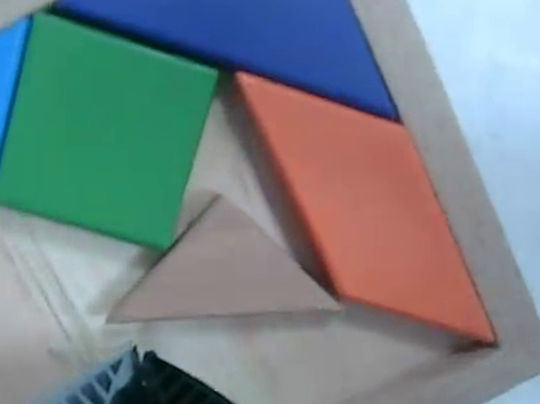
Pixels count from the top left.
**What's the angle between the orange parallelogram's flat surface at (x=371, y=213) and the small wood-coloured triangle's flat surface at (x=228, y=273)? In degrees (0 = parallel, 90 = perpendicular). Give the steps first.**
Normal (right, down, forward): (0.23, 0.08, -0.97)
Other normal: (0.19, -0.05, -0.98)
Result: 7°

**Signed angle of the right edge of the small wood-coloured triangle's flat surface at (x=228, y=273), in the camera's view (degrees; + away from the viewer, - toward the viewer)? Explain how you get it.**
Normal (right, down, forward): (0.19, -0.05, -0.98)
Result: 7

